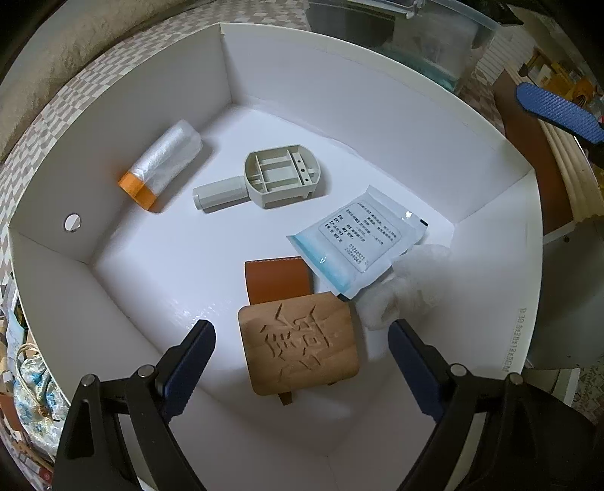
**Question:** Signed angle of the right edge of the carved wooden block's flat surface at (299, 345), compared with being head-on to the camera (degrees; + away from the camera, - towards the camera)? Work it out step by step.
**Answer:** Normal (right, down, forward): [0.10, -0.27, -0.96]
Result: 5

